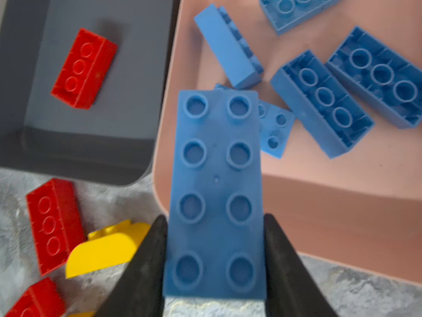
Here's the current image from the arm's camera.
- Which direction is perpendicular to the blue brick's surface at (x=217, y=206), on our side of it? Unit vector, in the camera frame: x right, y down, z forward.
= (-0.02, -0.08, -1.00)
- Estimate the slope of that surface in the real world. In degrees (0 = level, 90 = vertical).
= 17°.
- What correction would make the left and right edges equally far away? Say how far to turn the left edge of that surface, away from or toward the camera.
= 0°.
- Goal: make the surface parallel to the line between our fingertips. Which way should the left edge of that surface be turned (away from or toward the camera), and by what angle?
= Turn it toward the camera by 1°.
